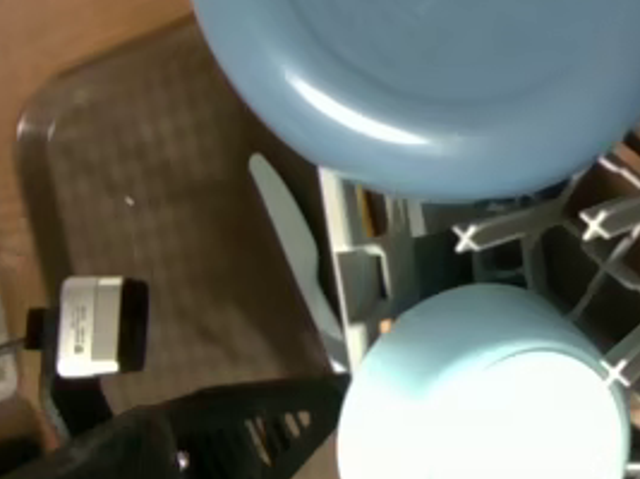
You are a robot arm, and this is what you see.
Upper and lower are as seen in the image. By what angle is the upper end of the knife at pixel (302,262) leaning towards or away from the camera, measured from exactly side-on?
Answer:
away by 8°
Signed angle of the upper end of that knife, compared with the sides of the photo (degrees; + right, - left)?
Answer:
-21
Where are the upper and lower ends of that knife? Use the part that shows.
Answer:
(261,152) and (344,371)
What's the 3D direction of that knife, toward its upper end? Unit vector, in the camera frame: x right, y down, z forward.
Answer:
x=-0.34, y=-0.93, z=0.15
